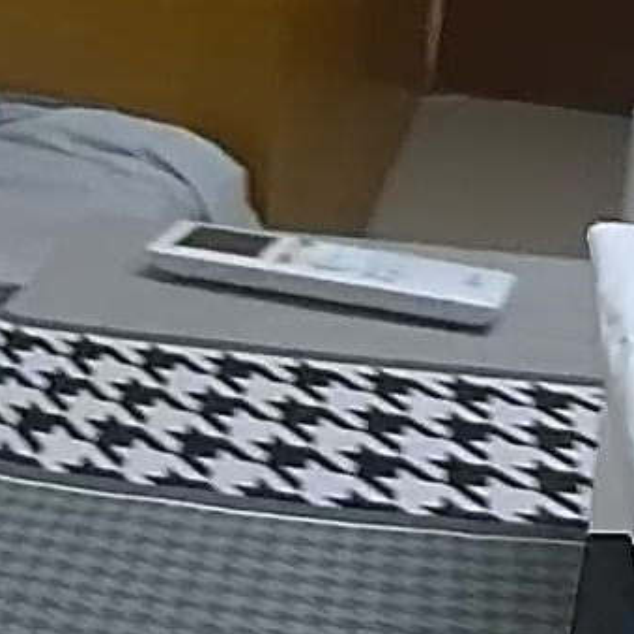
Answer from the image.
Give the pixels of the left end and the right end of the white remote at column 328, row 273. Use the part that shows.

column 146, row 243 and column 511, row 303

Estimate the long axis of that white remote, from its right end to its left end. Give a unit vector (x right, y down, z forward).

[-0.96, -0.16, 0.22]

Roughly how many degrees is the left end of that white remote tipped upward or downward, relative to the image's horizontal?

upward by 9 degrees

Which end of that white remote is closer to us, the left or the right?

the right end

